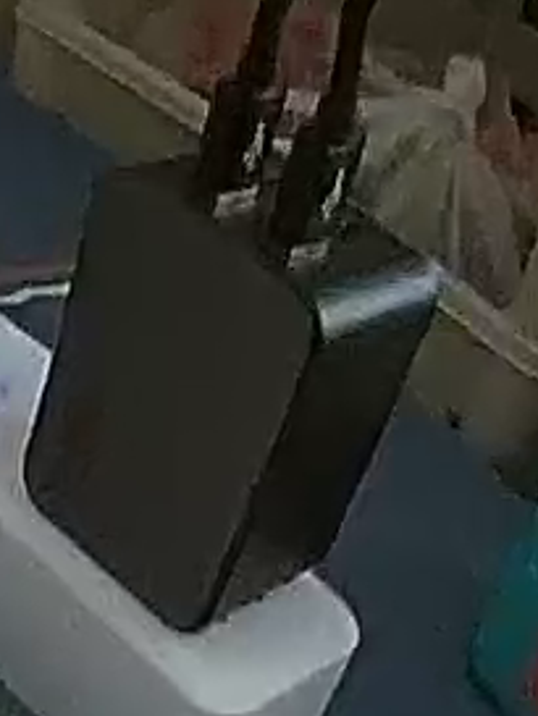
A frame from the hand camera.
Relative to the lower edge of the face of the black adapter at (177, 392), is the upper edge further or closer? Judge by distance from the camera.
closer
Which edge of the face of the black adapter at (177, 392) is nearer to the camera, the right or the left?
the right edge
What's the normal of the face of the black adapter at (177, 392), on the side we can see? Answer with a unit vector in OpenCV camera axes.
x=-0.50, y=0.26, z=-0.82
